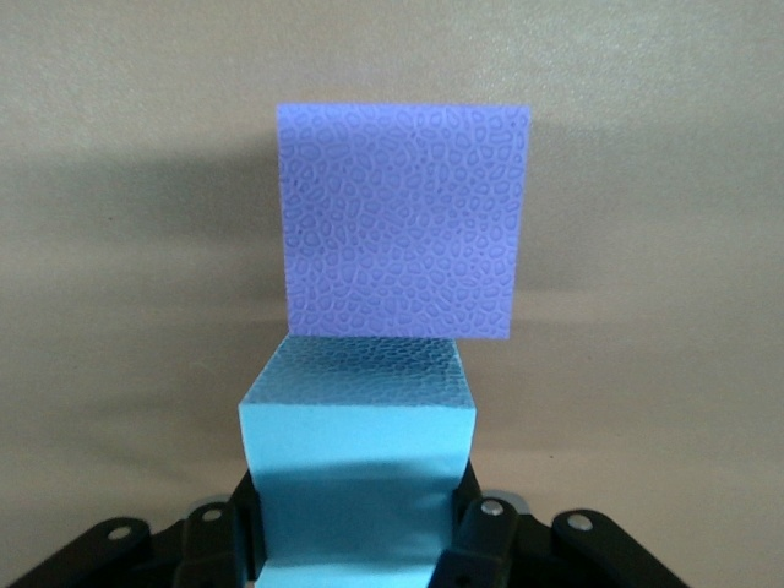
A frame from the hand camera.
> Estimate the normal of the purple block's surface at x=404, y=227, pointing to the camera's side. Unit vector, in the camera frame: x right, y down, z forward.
[-0.04, 0.31, -0.95]
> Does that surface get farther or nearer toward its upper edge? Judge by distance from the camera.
nearer
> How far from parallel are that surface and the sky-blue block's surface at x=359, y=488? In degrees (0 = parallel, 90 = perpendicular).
3 deg
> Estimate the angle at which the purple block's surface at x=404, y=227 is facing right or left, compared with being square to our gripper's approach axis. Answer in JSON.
{"direction": "left", "degrees": 3}
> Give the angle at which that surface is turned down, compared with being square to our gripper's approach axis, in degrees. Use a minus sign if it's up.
12
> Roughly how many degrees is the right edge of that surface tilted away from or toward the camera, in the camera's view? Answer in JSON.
{"direction": "toward", "degrees": 1}
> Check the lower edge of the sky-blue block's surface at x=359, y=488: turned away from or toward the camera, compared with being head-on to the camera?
away
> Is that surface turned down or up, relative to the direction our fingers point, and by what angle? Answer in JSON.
{"direction": "down", "degrees": 11}
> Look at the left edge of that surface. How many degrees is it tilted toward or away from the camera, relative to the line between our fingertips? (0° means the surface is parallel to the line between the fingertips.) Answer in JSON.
{"direction": "toward", "degrees": 1}
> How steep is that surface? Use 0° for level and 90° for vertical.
2 deg
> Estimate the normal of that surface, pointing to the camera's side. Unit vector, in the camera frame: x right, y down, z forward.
[0.02, 0.31, -0.95]
